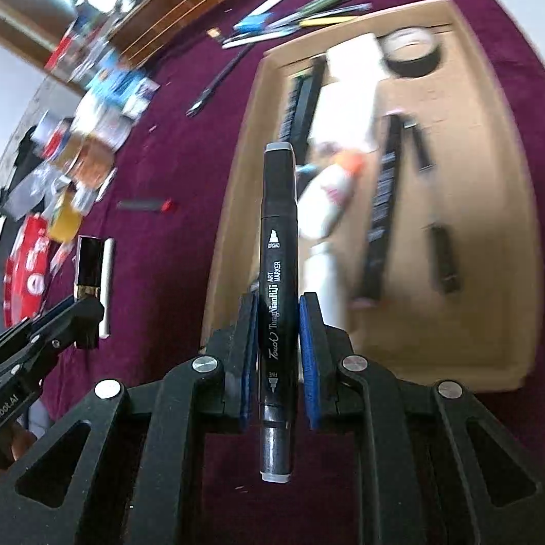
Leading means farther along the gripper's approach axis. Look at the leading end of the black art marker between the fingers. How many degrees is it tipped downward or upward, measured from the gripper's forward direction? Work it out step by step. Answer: Ends: upper (279, 142); lower (277, 482)
Axis, lower to upper (right, down, forward): (0.01, -0.99, 0.15)
Fingers: (0.00, -0.40, 0.92)
Result: 58 deg up
